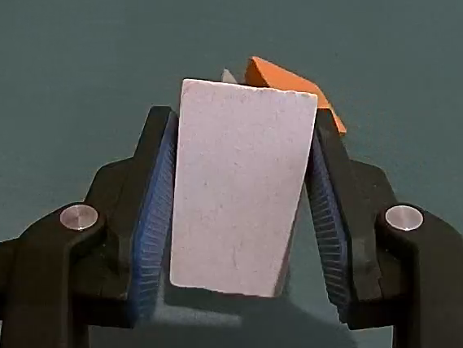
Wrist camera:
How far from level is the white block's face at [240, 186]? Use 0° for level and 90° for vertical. 56 deg
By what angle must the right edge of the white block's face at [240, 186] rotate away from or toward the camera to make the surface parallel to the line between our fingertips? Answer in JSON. {"turn": "away", "degrees": 4}
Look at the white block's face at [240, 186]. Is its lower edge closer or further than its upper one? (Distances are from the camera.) further
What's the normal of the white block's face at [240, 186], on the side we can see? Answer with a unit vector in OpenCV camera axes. x=-0.06, y=0.48, z=-0.88
